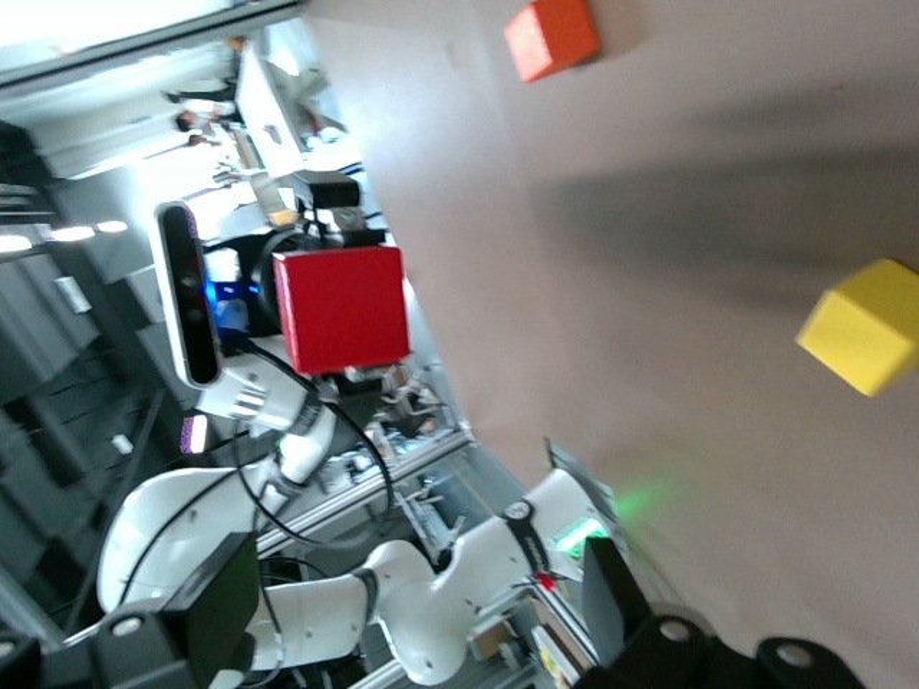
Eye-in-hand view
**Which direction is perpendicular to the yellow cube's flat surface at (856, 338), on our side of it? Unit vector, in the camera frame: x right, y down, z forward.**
x=-0.89, y=0.37, z=-0.25

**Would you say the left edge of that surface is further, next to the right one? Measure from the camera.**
yes

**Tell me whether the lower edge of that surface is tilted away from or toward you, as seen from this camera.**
away

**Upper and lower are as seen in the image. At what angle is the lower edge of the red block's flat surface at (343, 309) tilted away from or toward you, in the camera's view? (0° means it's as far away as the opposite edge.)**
away by 5 degrees

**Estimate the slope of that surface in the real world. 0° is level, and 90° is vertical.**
87 degrees

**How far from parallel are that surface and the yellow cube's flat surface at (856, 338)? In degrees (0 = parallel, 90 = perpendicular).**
88 degrees

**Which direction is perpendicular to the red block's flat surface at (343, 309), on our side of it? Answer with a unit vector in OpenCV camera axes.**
x=0.29, y=0.15, z=-0.95

